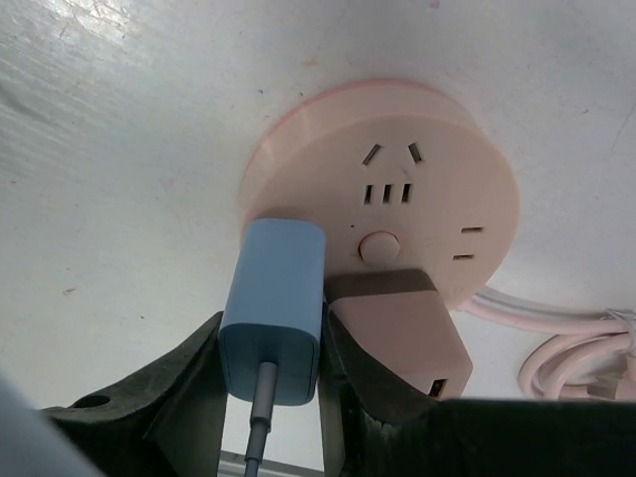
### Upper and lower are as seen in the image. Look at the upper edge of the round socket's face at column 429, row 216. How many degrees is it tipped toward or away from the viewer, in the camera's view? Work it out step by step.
Normal (right, down, forward): x=0.13, y=0.58, z=-0.80
Result: Toward the viewer by 35 degrees.

